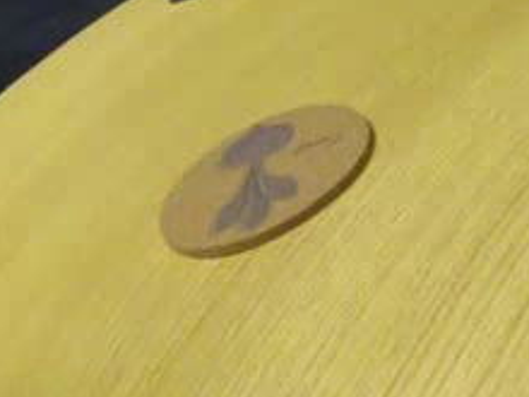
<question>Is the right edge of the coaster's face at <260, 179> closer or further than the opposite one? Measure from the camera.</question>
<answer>closer</answer>
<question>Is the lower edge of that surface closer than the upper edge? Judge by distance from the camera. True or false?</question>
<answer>true</answer>
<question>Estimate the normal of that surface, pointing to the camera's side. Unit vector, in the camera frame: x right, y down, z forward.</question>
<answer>(-0.44, -0.73, -0.53)</answer>
